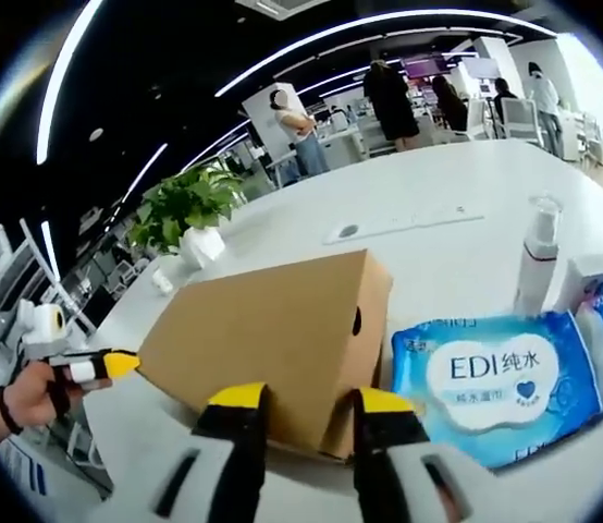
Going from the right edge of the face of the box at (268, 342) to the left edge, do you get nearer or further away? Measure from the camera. further away
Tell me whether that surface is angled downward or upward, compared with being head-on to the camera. up
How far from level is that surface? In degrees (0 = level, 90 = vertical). 4 deg
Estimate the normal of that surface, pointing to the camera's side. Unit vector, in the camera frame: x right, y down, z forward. x=-0.45, y=-0.72, z=-0.53
